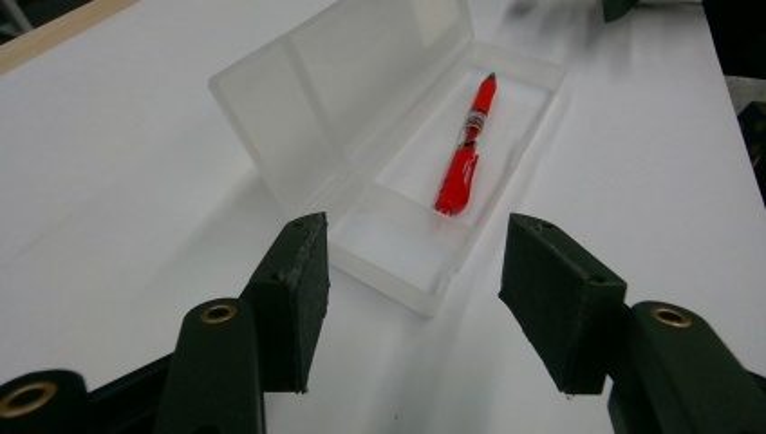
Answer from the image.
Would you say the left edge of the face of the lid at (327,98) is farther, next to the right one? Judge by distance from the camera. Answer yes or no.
No
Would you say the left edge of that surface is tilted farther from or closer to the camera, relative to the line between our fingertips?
Closer to the camera
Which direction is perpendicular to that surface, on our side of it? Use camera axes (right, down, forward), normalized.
(0.82, 0.13, -0.56)
